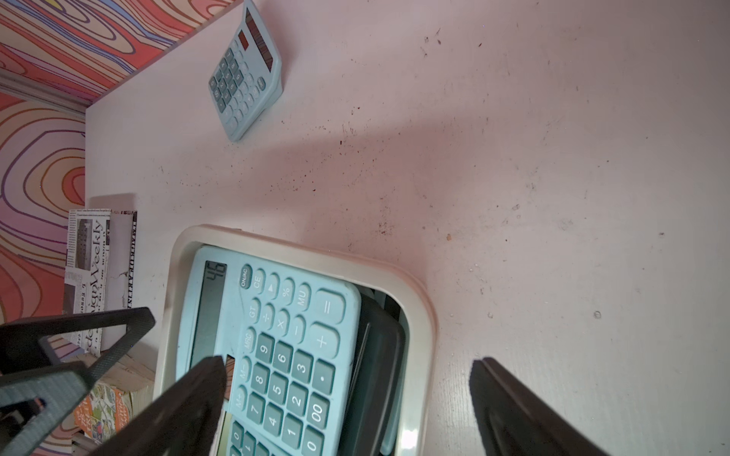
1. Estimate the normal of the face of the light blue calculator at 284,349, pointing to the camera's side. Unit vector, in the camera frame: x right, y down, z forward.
x=-0.40, y=-0.05, z=-0.91
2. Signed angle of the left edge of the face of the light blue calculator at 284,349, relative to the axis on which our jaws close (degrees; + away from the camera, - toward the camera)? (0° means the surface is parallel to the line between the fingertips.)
26
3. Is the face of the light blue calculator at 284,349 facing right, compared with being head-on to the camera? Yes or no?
No.
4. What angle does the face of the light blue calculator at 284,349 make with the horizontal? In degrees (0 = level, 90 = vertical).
2°.
